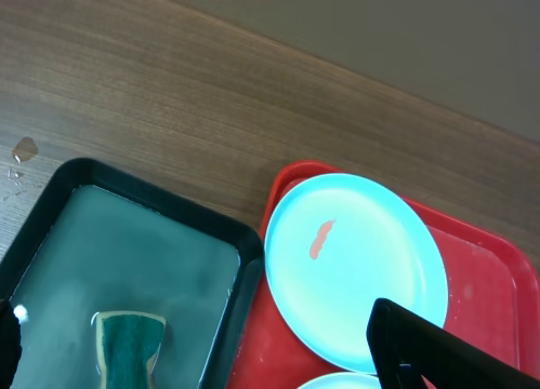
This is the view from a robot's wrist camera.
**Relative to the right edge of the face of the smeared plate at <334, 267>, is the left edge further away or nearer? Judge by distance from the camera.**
Nearer.

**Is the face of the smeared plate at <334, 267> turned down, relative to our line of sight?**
No.

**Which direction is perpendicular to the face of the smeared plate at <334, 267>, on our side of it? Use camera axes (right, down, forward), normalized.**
(0.37, -0.35, -0.86)

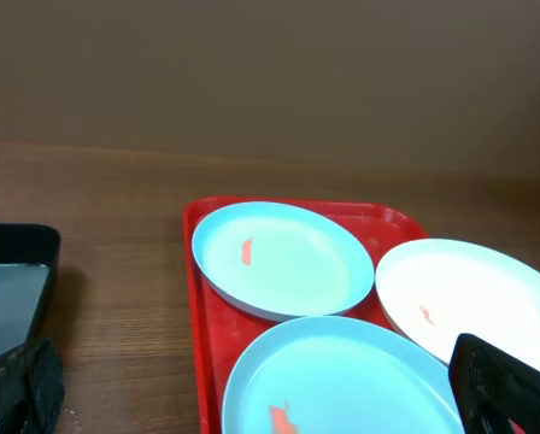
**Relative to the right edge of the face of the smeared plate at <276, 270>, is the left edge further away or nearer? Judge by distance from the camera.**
Nearer.

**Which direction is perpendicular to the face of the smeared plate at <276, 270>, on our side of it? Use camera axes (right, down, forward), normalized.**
(0.18, -0.83, -0.53)

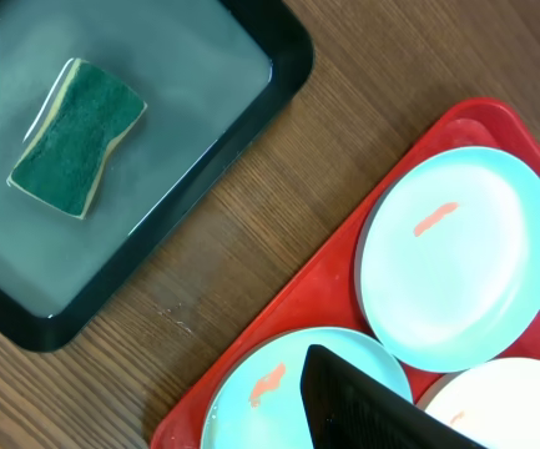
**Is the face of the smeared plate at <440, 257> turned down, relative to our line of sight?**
Yes.

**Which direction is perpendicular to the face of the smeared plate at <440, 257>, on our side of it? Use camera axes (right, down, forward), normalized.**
(0.44, 0.13, -0.89)

